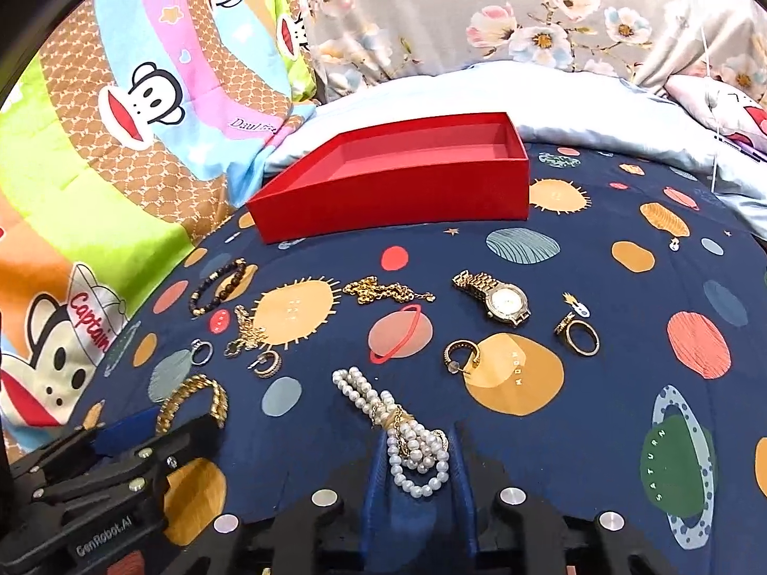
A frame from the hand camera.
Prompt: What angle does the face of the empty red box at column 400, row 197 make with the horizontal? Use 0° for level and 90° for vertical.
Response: 89°

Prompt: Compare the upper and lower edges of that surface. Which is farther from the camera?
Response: lower

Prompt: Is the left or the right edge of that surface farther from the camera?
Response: left

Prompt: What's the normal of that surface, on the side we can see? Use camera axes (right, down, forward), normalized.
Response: (-0.23, 0.66, -0.71)

